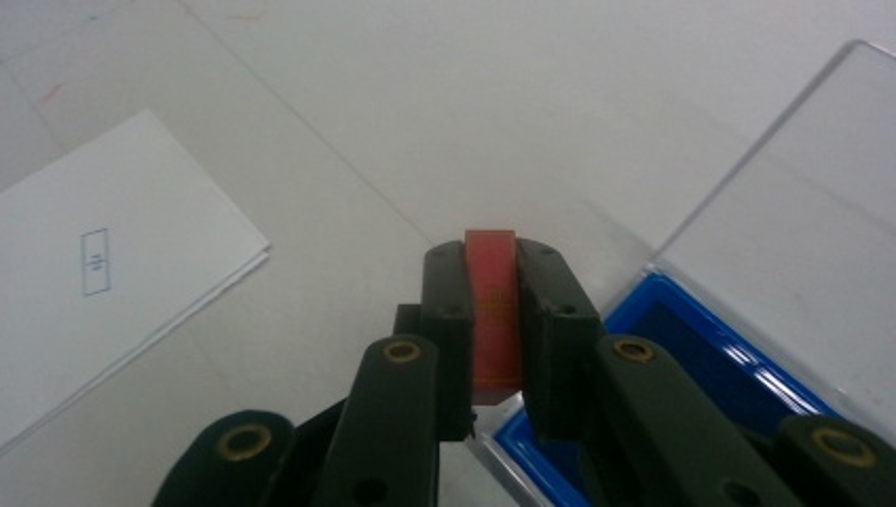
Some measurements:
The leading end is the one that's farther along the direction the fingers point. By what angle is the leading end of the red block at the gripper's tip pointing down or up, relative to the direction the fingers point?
44 degrees up.
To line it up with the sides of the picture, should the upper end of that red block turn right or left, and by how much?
Turn it 4 degrees right.
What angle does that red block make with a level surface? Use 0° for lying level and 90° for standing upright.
1 degree.
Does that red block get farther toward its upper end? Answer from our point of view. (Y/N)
Y
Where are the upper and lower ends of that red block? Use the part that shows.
[489, 230] and [502, 404]
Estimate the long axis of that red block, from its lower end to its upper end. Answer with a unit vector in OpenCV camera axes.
[-0.02, -0.88, 0.48]
